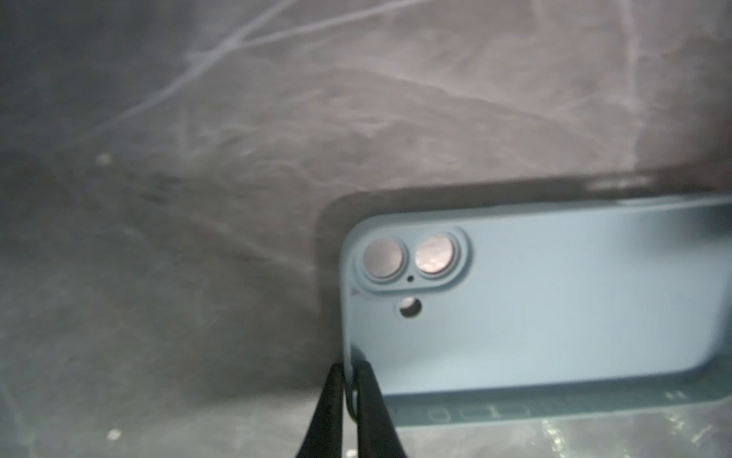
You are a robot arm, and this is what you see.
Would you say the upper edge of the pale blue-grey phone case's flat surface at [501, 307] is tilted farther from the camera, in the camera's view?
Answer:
No
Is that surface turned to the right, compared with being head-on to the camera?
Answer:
Yes
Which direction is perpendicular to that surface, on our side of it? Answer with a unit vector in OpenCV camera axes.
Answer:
(0.09, 0.29, -0.95)
